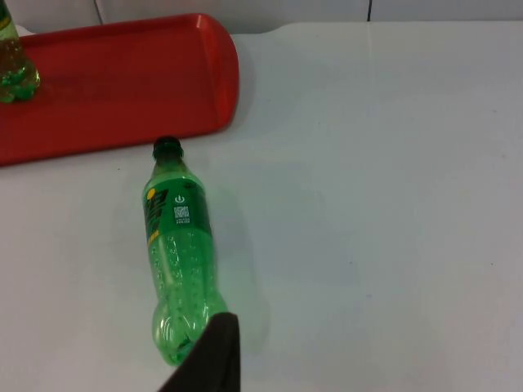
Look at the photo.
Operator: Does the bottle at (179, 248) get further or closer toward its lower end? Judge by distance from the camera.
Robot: closer
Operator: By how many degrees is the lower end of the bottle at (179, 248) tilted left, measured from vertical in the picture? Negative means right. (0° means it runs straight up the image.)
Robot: -6
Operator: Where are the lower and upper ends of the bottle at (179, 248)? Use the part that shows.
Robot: (191, 362) and (167, 136)
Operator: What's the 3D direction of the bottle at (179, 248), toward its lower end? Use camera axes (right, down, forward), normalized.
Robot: (0.19, 0.77, -0.60)
